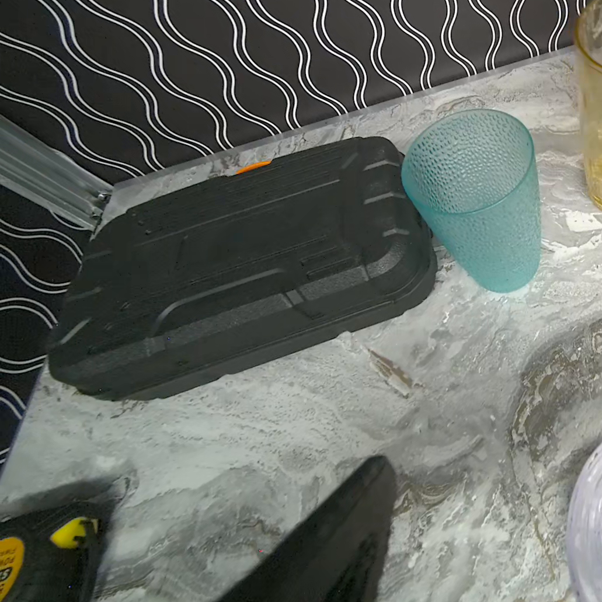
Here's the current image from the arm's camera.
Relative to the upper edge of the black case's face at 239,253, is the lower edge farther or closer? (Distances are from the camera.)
closer

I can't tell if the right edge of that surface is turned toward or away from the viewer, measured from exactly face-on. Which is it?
toward the viewer

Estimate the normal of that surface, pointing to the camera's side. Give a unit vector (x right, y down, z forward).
(-0.56, -0.43, -0.71)

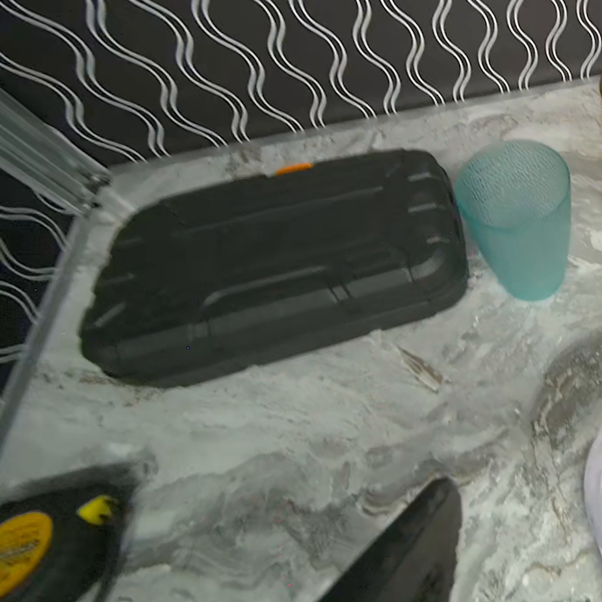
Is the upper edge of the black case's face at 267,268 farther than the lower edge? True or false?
true

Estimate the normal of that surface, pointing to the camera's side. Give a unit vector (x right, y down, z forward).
(-0.48, -0.49, -0.73)

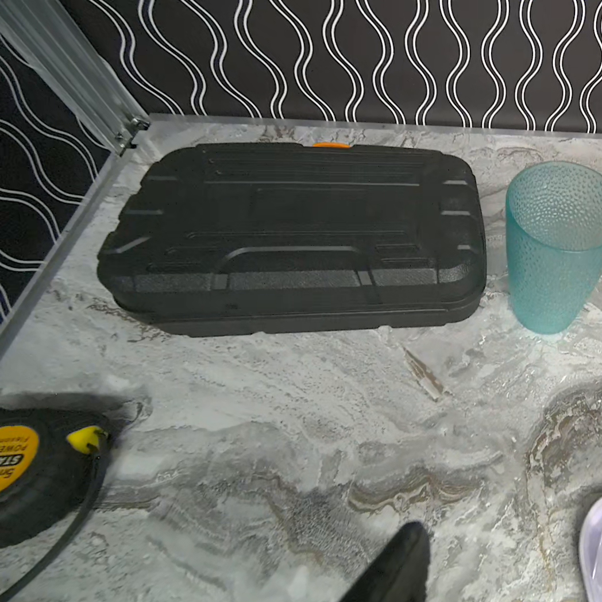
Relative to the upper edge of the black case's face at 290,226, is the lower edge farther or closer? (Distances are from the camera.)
closer

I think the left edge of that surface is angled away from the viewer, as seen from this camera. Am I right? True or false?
true

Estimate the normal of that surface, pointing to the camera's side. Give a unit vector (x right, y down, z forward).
(-0.34, -0.56, -0.75)

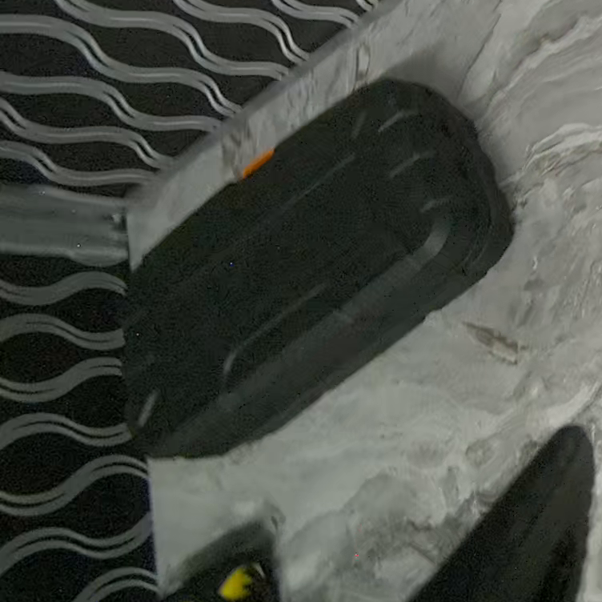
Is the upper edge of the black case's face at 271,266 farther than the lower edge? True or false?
true

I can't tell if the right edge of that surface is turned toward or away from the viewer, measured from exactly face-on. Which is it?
toward the viewer

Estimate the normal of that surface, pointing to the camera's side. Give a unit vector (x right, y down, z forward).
(-0.79, -0.09, -0.60)

